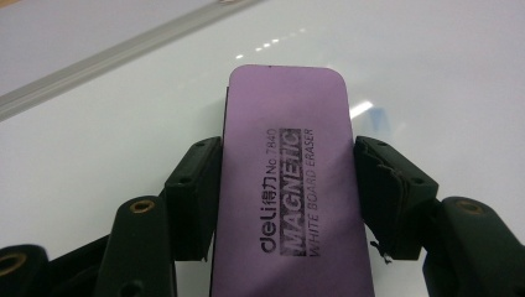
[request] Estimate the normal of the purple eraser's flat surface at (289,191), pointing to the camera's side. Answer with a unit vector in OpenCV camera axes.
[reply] (0.04, -0.42, -0.91)
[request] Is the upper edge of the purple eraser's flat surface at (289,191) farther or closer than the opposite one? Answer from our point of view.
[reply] Farther
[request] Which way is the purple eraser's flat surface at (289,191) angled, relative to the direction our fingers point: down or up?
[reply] Up
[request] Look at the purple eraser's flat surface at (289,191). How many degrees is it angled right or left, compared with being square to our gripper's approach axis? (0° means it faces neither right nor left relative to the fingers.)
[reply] 3 deg right
